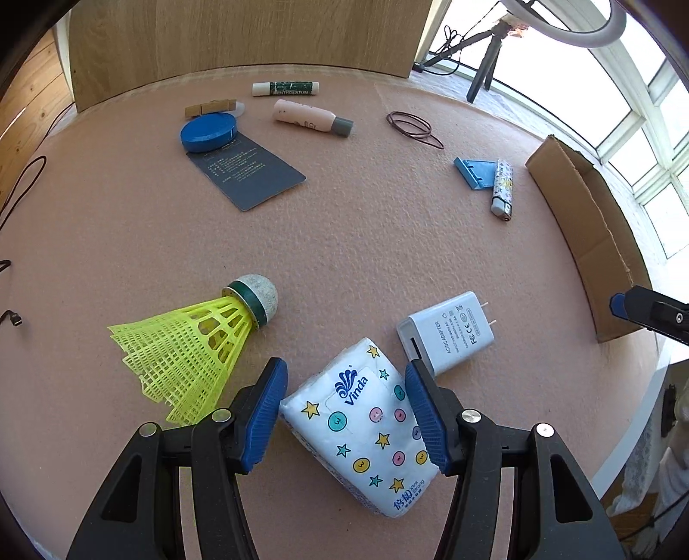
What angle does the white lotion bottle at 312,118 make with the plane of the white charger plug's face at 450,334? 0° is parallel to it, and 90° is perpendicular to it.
6°.

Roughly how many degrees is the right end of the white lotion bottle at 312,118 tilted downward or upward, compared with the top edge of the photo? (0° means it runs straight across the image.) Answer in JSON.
{"direction": "down", "degrees": 16}

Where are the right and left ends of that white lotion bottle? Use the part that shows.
351,130 and 273,108

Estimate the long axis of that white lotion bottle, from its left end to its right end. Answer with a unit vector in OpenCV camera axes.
(0.94, 0.29, 0.18)

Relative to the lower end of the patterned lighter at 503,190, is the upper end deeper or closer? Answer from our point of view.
Deeper.

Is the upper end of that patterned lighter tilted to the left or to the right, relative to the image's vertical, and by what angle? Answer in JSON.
{"direction": "right", "degrees": 6}

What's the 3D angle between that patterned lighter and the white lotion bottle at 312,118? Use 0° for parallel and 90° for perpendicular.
77°.

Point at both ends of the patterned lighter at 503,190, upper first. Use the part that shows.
506,160 and 499,219

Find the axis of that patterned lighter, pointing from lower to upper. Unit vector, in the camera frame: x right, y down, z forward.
(0.44, -0.84, 0.33)

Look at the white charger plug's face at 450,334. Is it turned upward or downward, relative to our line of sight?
Up.

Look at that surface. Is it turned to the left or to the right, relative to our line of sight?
Right.

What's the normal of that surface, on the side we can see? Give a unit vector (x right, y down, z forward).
(0.18, -0.40, -0.90)

